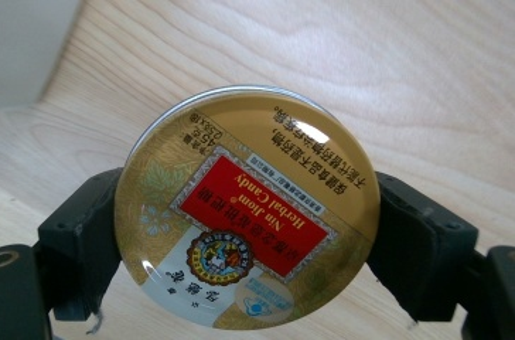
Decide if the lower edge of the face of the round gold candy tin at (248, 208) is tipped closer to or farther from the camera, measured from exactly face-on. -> farther
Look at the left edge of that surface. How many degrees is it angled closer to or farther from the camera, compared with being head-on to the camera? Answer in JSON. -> {"direction": "closer", "degrees": 6}
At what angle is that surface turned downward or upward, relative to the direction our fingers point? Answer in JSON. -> {"direction": "up", "degrees": 3}
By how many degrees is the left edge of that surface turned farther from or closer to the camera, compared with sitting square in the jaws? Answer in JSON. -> {"direction": "farther", "degrees": 1}
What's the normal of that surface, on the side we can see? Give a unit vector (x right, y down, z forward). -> x=0.12, y=0.26, z=-0.96
